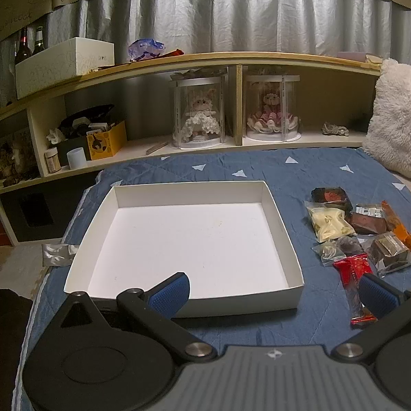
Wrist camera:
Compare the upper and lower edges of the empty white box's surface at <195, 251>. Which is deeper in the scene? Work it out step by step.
Normal (right, down, forward): x=-0.05, y=-0.83, z=-0.55
Result: upper

